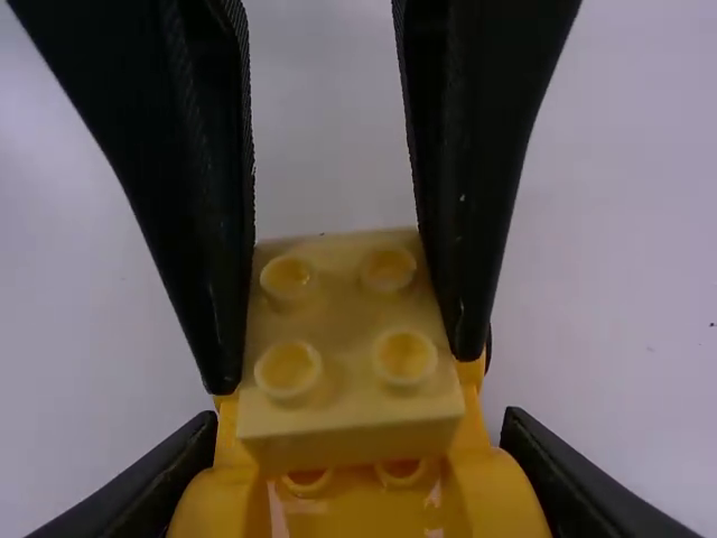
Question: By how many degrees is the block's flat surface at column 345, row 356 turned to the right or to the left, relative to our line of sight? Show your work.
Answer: Normal (right, down, forward): [-0.03, -0.44, -0.90]
Result: to the left by 3 degrees

